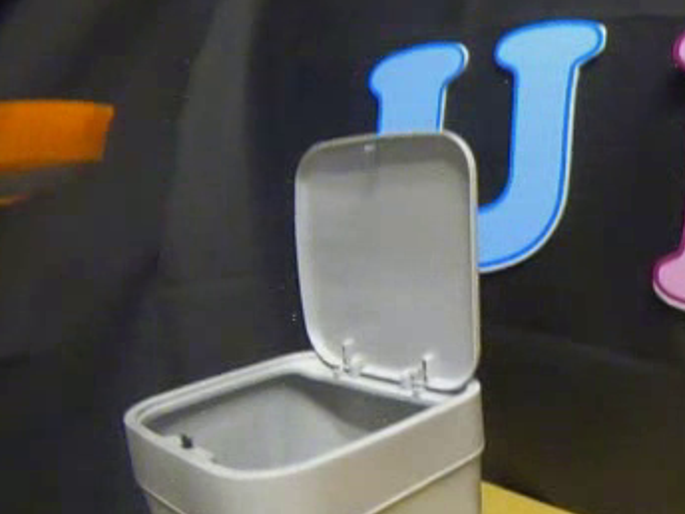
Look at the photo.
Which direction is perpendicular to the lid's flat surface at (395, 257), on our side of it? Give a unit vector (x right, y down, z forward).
(-0.75, 0.15, -0.65)
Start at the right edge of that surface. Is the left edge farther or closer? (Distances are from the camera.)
farther
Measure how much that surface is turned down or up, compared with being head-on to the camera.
11 degrees down
